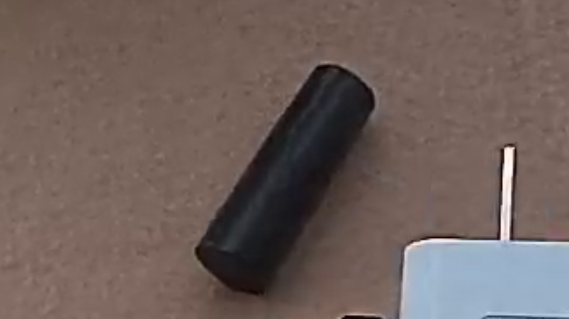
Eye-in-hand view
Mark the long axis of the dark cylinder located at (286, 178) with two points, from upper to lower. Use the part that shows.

(350, 72) and (223, 284)

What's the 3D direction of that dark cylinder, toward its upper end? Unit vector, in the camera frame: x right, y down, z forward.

[0.48, -0.78, 0.41]

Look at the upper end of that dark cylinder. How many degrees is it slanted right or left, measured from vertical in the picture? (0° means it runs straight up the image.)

Right by 31 degrees.

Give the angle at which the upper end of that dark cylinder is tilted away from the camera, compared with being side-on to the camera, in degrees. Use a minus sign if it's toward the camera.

23

